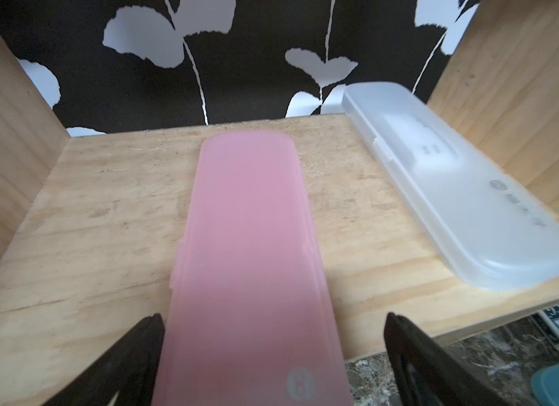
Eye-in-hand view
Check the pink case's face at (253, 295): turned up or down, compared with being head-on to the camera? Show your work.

Normal (right, down, forward): (0.06, -0.69, -0.73)
Result: Up.

